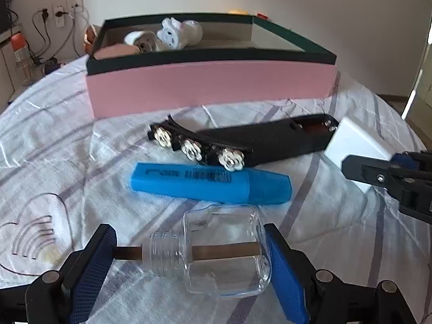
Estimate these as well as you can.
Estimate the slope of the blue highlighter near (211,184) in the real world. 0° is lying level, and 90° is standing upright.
1 degree
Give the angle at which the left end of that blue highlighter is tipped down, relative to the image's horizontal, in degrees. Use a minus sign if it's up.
-6
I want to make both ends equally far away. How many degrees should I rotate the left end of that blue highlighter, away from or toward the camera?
turn it toward the camera by 1 degree
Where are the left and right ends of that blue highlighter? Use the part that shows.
(130,175) and (292,192)
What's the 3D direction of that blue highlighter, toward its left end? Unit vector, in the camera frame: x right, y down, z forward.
(-1.00, -0.09, 0.01)
